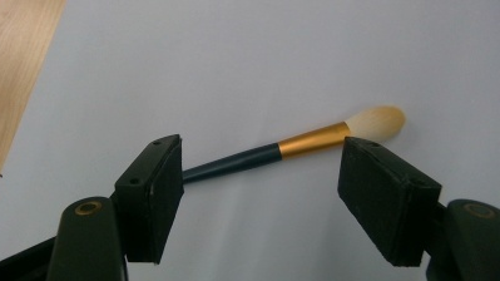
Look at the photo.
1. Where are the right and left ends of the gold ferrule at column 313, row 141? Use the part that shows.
column 349, row 130 and column 280, row 151
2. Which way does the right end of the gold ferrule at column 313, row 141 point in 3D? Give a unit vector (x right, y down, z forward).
(0.95, -0.30, -0.02)
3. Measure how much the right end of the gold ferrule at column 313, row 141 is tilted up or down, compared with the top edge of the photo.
Up by 17°
